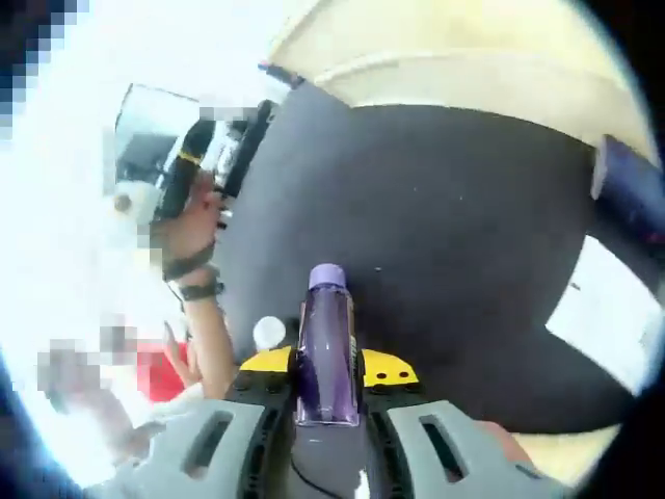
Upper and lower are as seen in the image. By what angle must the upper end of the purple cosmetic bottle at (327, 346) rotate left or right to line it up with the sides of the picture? turn it left by 3 deg
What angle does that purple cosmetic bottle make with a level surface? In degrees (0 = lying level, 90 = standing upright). 23 deg
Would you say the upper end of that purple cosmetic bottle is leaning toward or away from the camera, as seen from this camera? away
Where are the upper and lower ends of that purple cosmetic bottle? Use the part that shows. (331, 264) and (324, 426)
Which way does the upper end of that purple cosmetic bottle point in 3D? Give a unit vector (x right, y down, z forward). [0.02, -0.54, 0.84]
